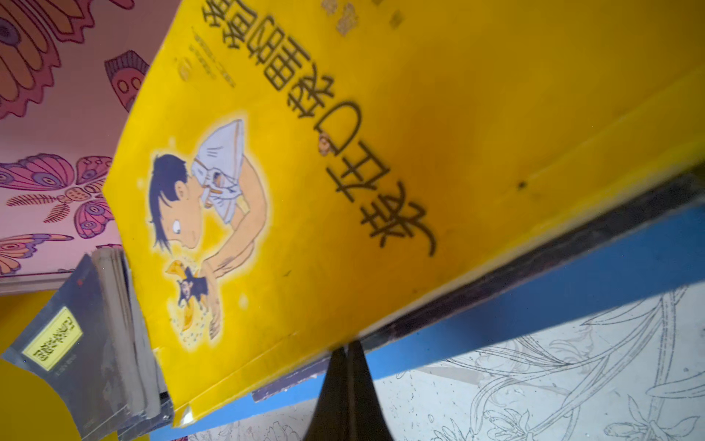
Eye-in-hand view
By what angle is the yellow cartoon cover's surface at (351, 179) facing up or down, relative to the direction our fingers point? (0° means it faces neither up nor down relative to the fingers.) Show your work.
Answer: Normal (right, down, forward): (-0.48, 0.06, -0.88)
Fingers: (-0.03, -0.47, 0.88)
Result: 24° up
